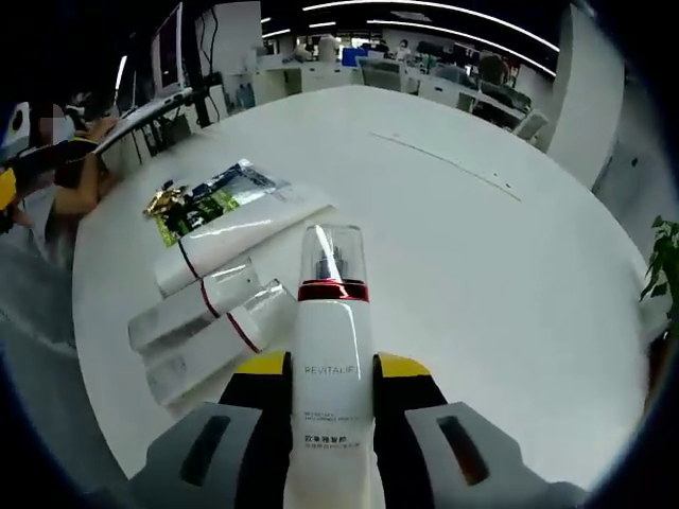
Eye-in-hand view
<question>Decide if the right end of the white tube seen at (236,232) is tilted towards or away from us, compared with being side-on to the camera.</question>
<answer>away</answer>
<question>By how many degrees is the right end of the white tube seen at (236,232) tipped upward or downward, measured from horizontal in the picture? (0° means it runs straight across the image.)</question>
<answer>up by 29 degrees</answer>
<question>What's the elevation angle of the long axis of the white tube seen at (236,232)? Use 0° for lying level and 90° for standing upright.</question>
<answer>8 degrees</answer>
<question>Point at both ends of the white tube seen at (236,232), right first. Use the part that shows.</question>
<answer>(322,188) and (156,282)</answer>
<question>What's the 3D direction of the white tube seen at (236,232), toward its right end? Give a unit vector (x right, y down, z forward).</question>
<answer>x=0.64, y=-0.50, z=0.59</answer>
